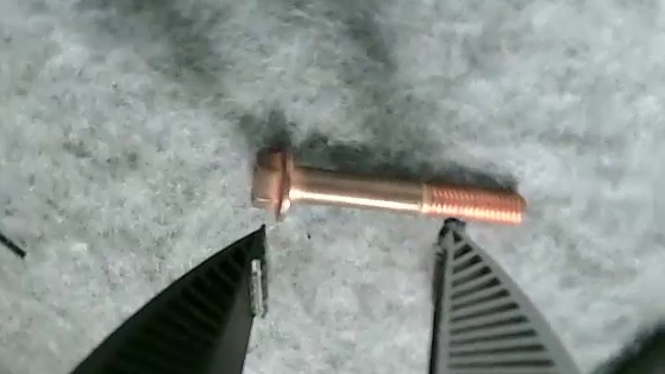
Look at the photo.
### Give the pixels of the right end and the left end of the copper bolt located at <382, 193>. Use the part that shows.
<526, 209> and <252, 179>

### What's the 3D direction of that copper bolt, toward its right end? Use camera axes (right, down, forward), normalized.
(0.99, 0.10, 0.12)

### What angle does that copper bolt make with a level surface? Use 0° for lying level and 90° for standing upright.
0 degrees

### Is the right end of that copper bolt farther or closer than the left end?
farther

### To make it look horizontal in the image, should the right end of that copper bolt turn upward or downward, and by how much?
turn it 6 degrees up

